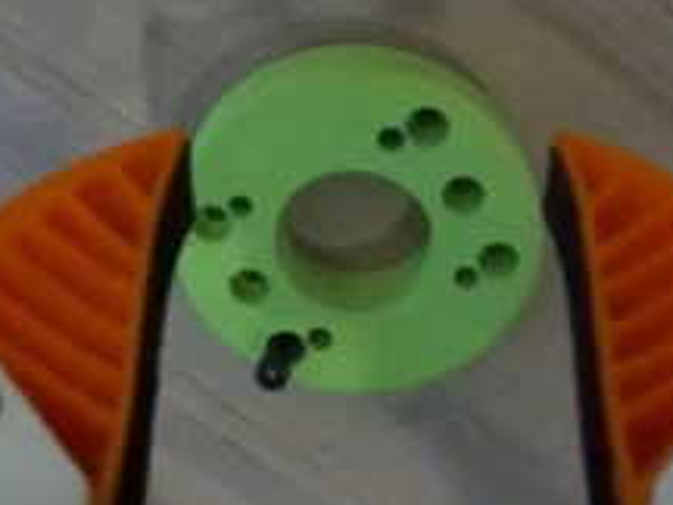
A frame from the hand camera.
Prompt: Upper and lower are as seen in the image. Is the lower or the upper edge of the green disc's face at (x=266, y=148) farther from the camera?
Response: the lower edge

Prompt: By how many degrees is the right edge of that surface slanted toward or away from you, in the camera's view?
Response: toward me by 8°

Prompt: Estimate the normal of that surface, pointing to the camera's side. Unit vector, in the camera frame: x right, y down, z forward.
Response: x=-0.06, y=0.49, z=-0.87

